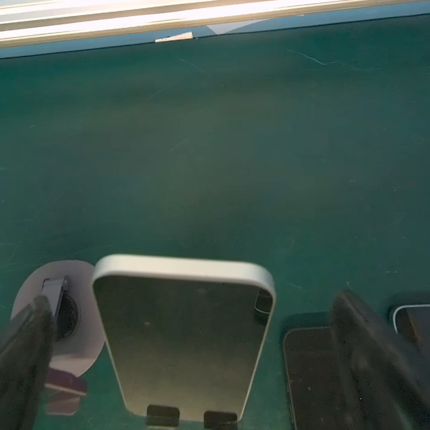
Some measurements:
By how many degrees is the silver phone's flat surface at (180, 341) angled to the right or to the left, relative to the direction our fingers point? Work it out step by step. Normal (right, down, forward): (0.00, 0.74, -0.67)
Fingers: (-0.09, -0.65, 0.76)
Result: 4° left
